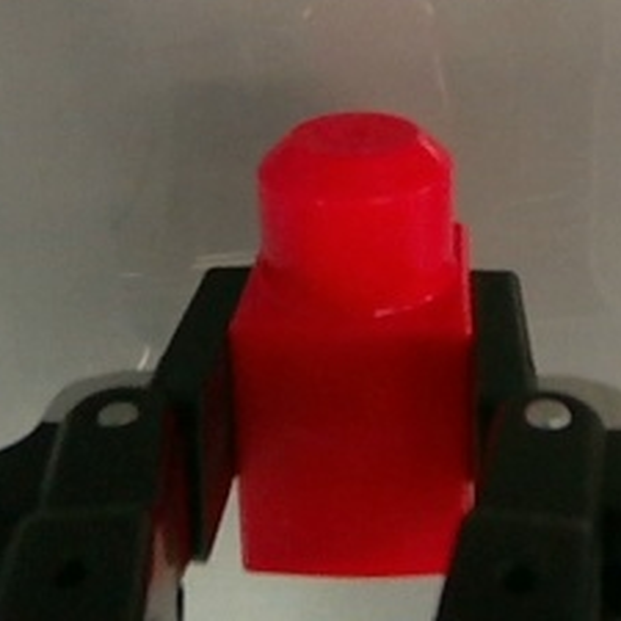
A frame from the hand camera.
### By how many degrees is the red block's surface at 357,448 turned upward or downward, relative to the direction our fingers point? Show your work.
Normal (right, down, forward): x=-0.12, y=0.39, z=-0.91
Fingers: x=0.10, y=-0.38, z=0.92
Result: 0°

